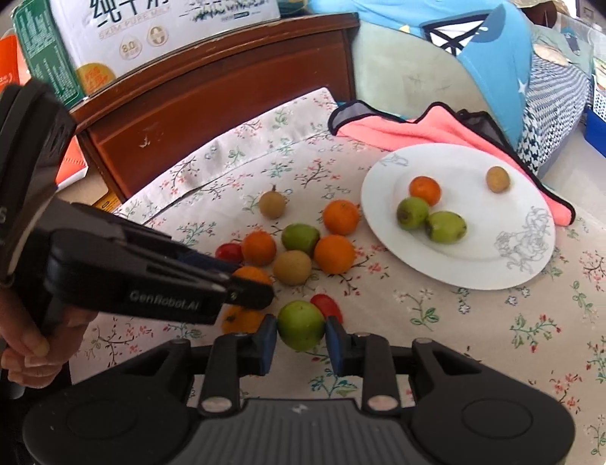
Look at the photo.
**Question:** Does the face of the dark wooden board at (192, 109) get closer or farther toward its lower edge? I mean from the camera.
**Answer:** Farther.

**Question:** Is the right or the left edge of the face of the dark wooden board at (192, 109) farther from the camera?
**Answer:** Right.

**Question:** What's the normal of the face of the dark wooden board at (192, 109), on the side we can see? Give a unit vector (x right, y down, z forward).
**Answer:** (0.57, 0.51, -0.64)

